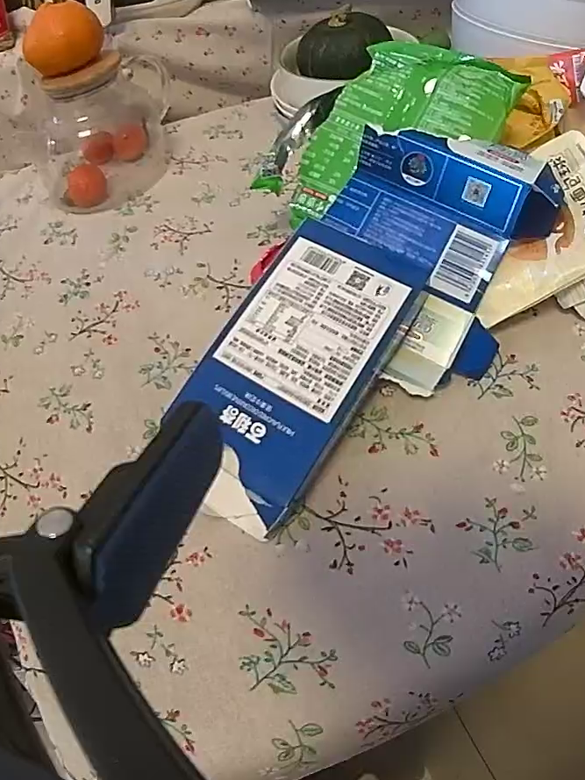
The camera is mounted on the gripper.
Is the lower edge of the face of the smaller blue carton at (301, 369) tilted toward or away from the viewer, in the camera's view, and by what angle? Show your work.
Normal (right, down, forward): x=-0.21, y=-0.36, z=-0.91
Result: 24 deg toward
